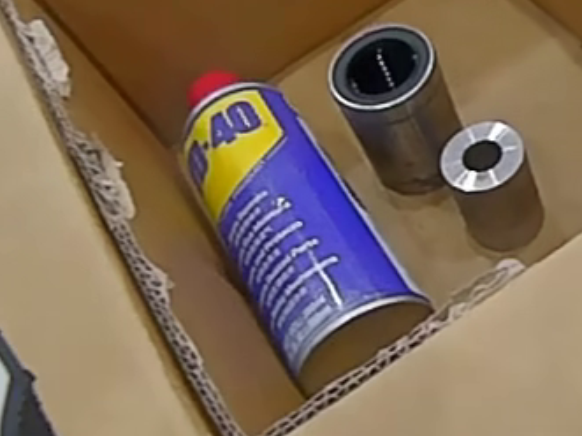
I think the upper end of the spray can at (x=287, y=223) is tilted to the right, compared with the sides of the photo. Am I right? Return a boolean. False
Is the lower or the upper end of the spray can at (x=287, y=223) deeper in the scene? Upper.
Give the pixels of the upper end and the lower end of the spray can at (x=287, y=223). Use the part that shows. (x=204, y=76) and (x=366, y=362)
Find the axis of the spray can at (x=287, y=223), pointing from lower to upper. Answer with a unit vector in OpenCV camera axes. [-0.37, -0.66, 0.66]
